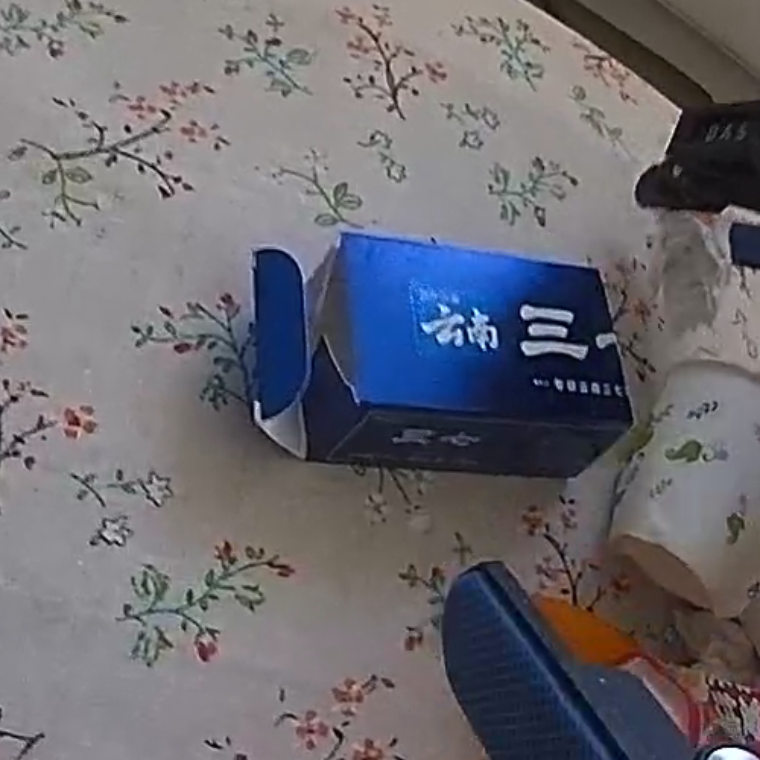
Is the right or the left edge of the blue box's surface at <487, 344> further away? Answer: Right
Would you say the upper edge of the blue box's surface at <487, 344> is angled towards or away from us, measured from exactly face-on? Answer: Away
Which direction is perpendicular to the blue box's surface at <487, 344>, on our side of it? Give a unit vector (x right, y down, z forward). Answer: (0.45, -0.34, -0.83)
